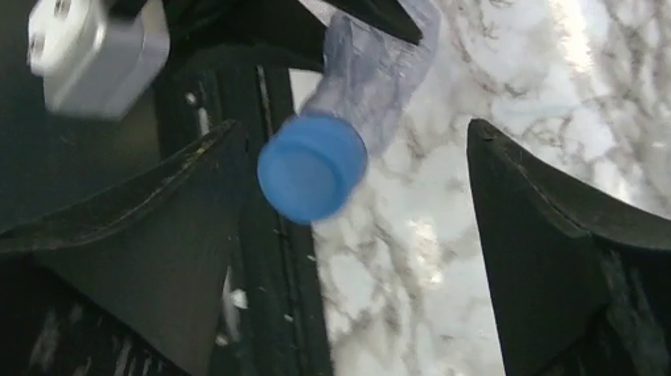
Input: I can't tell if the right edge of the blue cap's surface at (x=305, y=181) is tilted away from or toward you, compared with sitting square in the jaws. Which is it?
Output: Toward
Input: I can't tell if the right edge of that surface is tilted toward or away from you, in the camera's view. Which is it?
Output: Toward
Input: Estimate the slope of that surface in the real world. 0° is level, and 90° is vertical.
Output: 17 deg
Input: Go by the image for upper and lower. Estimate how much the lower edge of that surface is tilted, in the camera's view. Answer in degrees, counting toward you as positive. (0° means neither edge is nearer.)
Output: -24
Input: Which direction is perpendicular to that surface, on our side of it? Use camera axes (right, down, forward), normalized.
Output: [-0.26, 0.40, -0.88]
